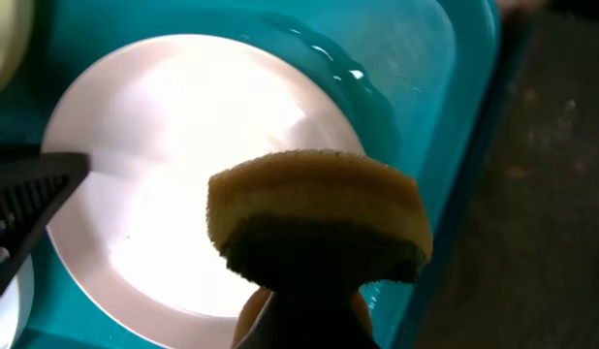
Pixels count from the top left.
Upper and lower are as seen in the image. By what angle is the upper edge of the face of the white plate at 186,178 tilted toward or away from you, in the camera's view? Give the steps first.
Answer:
Normal (right, down, forward): [-0.08, 0.26, -0.96]
Result: Toward me by 17 deg.
